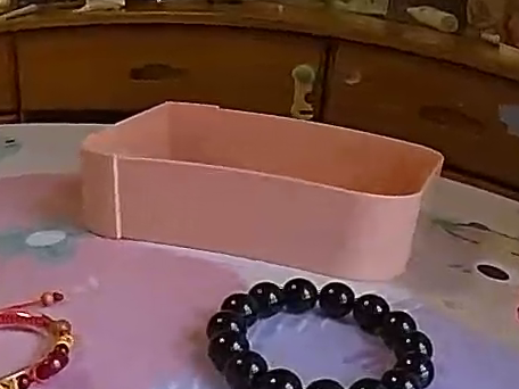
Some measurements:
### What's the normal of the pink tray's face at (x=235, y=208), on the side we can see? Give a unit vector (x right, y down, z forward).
(-0.32, 0.30, -0.90)

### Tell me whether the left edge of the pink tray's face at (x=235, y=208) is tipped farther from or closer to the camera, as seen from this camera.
Farther

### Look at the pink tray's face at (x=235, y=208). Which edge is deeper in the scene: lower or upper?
Lower

